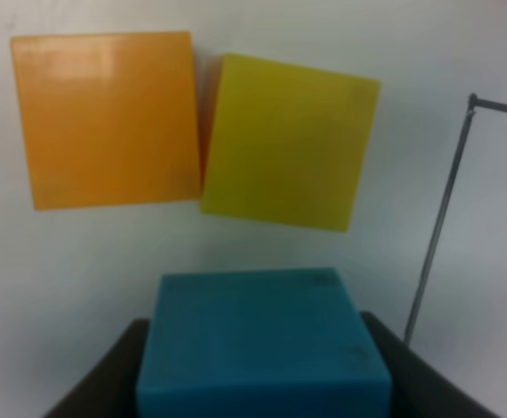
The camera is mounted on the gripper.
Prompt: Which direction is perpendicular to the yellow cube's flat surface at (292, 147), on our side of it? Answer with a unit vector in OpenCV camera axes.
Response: [0.23, 0.24, -0.94]

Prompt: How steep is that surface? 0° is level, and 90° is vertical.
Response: 2 deg

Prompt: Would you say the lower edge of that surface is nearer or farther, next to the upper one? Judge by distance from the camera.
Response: farther

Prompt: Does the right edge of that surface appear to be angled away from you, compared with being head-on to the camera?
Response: yes

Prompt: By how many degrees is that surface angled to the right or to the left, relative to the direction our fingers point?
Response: to the right by 9 deg

